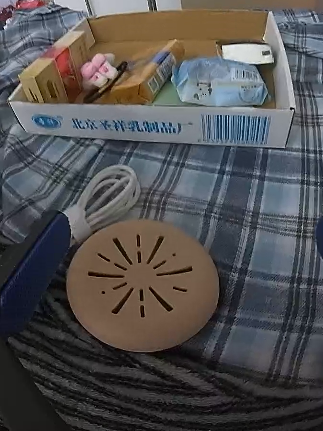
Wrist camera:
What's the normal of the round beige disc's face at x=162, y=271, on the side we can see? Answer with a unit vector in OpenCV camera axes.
x=-0.03, y=-0.65, z=-0.76
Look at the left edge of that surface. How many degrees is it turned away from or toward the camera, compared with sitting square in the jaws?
2 deg toward the camera
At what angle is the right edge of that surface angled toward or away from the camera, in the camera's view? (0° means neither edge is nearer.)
2 deg toward the camera
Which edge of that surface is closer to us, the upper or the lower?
the lower edge
